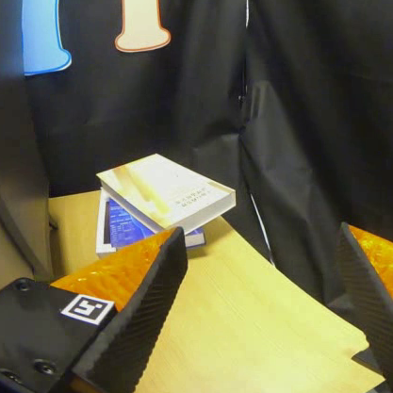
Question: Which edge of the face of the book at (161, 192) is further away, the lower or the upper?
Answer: Upper.

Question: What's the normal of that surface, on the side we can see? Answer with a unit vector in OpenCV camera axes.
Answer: [-0.11, -0.75, -0.65]

